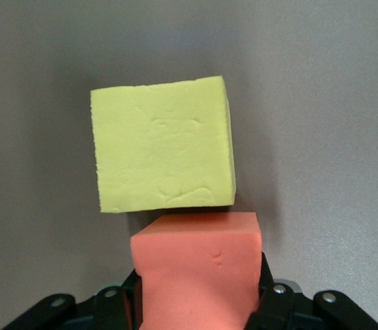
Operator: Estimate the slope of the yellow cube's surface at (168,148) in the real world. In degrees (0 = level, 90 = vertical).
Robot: 4 degrees
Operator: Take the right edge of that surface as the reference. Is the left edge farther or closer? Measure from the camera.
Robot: farther
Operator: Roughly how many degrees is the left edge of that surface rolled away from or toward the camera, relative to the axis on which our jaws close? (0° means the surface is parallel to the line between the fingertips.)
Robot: 3 degrees away
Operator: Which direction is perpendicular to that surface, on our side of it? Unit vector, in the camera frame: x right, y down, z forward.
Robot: [-0.17, 0.00, -0.99]
